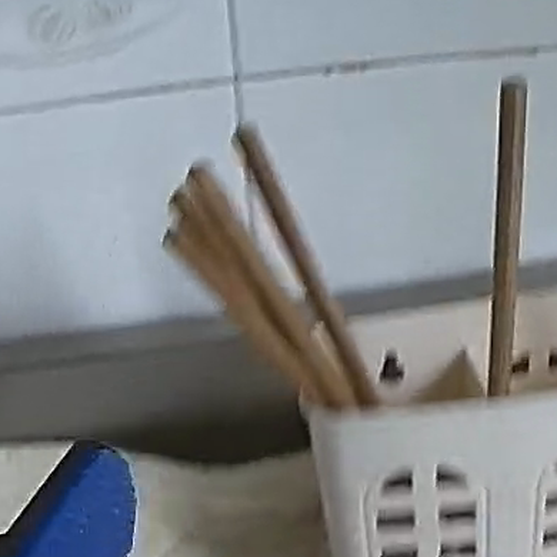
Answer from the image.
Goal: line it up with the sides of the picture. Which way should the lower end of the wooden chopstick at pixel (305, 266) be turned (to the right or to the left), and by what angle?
turn it 25° to the left
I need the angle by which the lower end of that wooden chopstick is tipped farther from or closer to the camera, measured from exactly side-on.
21° farther from the camera
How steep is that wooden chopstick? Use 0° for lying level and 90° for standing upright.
72°
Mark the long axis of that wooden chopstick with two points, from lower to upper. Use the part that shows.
(373, 407) and (241, 124)
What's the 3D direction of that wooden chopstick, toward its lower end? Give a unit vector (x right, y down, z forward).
[0.41, 0.84, 0.35]
